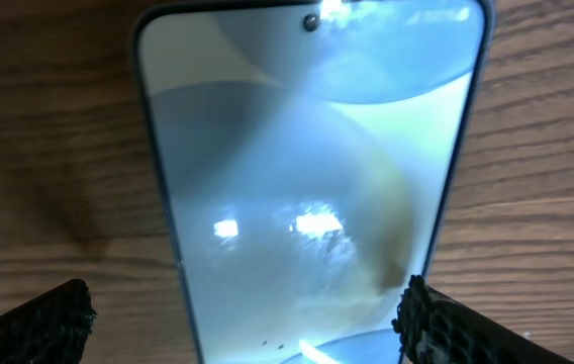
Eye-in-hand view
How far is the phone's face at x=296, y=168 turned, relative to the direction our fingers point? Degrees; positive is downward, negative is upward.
6
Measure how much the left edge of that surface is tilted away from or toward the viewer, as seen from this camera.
toward by 10°
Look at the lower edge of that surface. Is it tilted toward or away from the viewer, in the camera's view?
away
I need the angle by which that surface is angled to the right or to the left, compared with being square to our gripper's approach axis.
right by 2°
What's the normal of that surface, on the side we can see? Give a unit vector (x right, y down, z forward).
x=0.12, y=0.52, z=-0.84
